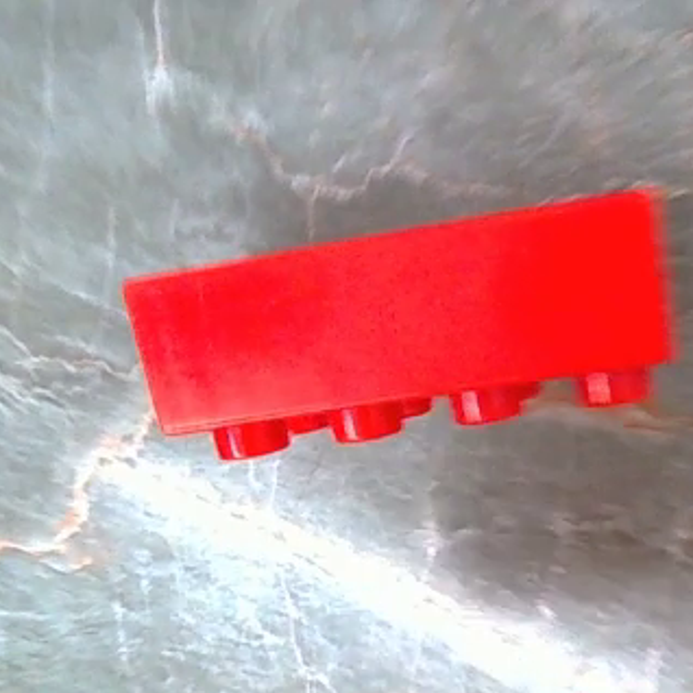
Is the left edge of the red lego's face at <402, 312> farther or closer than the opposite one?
farther
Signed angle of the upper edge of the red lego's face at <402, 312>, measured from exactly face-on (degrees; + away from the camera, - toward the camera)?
-2
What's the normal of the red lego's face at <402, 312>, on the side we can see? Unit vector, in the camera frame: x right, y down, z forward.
(-0.33, 0.08, -0.94)
